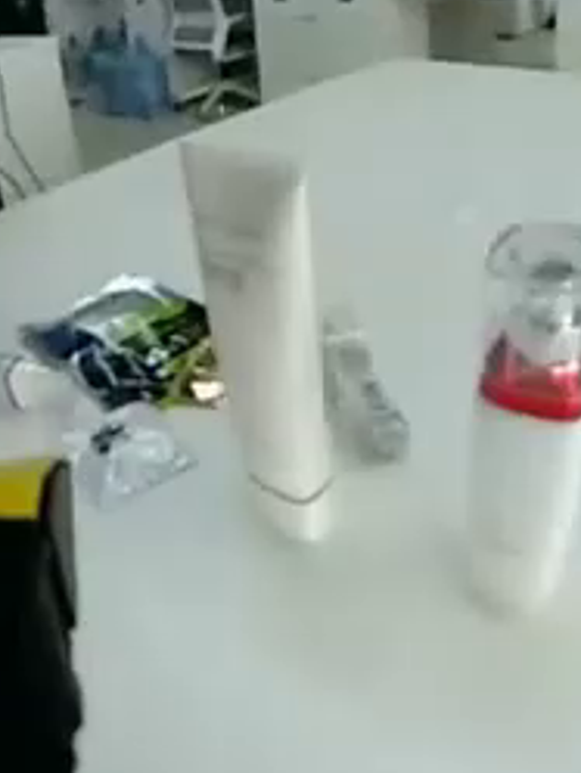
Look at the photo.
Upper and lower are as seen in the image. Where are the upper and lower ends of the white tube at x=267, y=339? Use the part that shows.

x=236, y=134 and x=305, y=541

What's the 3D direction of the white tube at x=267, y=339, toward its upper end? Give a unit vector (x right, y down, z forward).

[-0.12, -0.80, -0.58]

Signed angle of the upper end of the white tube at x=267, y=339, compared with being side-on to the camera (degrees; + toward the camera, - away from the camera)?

35

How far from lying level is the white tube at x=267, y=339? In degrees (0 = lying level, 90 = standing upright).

87 degrees

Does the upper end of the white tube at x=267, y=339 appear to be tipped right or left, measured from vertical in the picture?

Left

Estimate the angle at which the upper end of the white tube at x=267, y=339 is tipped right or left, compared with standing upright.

1 degree right

